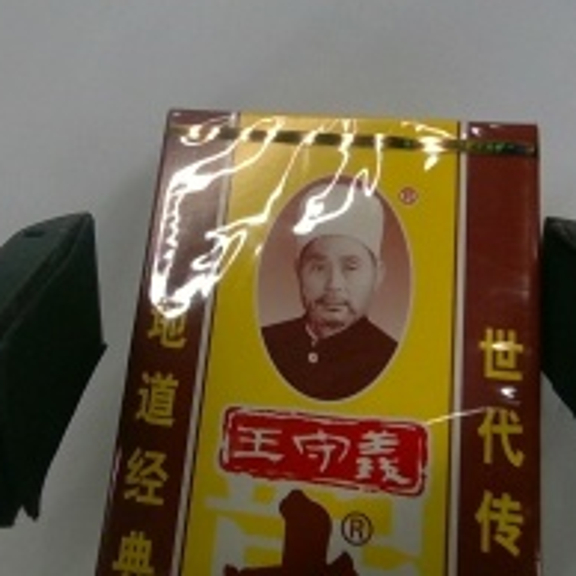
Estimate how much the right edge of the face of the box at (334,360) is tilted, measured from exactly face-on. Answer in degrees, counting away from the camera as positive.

-1

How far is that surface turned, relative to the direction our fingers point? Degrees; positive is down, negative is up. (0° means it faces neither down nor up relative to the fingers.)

-35

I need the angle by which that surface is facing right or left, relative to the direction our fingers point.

Left by 9°

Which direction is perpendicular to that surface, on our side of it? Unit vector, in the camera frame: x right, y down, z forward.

(-0.08, -0.19, -0.98)

